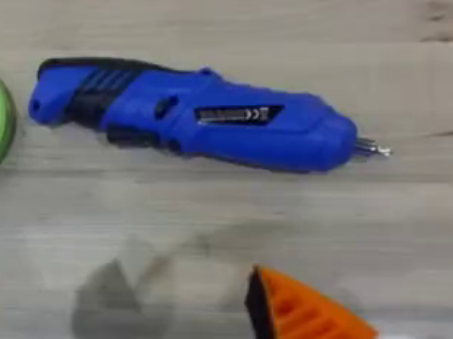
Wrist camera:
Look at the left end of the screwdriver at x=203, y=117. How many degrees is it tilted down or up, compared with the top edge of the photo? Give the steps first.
Ends: left x=31, y=83; right x=390, y=154
Result: 11° up
